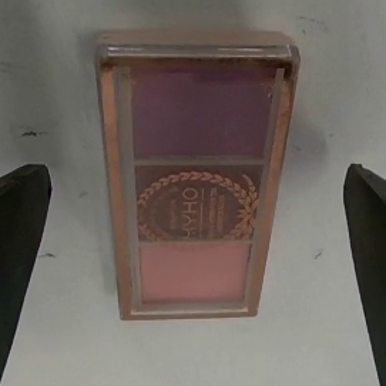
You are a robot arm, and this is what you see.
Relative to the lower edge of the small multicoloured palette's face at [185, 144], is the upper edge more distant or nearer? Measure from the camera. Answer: nearer
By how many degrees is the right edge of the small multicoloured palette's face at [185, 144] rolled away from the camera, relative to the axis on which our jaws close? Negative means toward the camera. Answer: 4
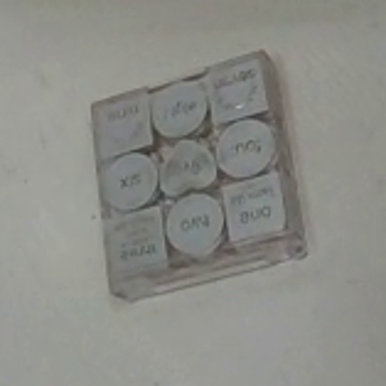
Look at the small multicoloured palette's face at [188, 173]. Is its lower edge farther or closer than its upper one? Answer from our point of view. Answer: closer
